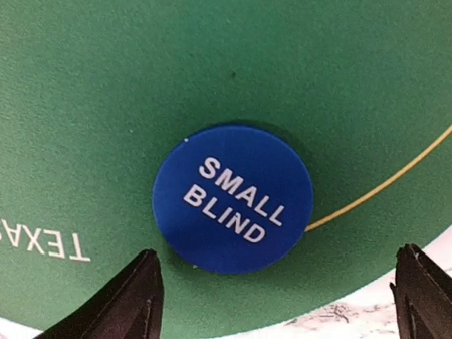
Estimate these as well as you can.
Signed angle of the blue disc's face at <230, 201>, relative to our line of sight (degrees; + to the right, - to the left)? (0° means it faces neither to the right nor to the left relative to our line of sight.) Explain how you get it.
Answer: Normal (right, down, forward): x=0.02, y=0.32, z=-0.95
Result: 2
